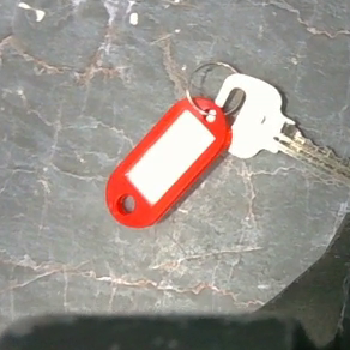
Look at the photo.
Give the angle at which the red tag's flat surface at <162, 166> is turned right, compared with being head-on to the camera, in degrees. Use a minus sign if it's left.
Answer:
-28
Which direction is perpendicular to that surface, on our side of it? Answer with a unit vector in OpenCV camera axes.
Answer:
[-0.45, -0.04, -0.89]
